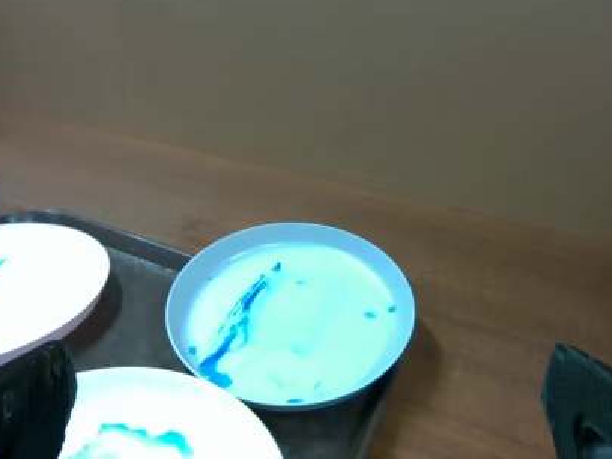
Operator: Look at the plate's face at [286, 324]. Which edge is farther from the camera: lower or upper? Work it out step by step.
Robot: Normal (right, down, forward): x=0.01, y=-0.78, z=-0.62
Result: The upper edge
